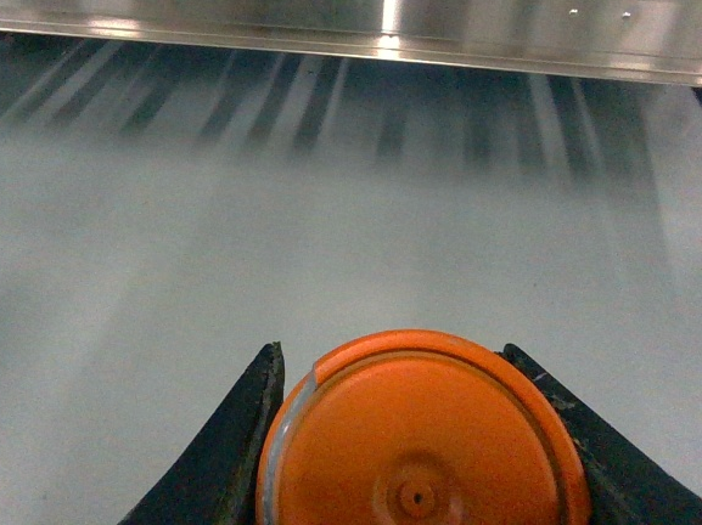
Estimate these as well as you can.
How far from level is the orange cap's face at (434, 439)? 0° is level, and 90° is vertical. 16°
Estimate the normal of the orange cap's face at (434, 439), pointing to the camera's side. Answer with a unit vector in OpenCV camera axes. (0.01, -0.40, -0.92)
